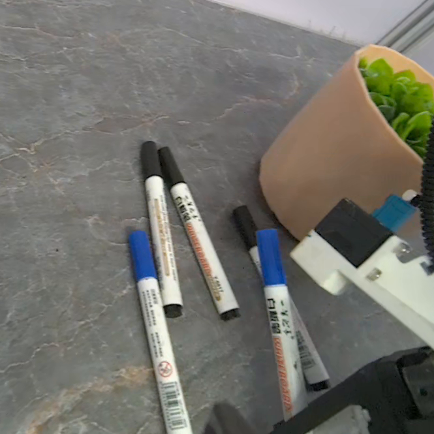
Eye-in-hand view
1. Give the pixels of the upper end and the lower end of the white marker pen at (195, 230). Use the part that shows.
(161, 147) and (232, 318)
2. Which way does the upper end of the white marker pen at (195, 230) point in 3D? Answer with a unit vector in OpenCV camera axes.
[-0.38, -0.88, 0.29]
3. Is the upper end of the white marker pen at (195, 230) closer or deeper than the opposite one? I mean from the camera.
deeper
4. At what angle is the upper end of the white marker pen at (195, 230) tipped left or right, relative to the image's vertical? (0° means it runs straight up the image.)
left by 22°
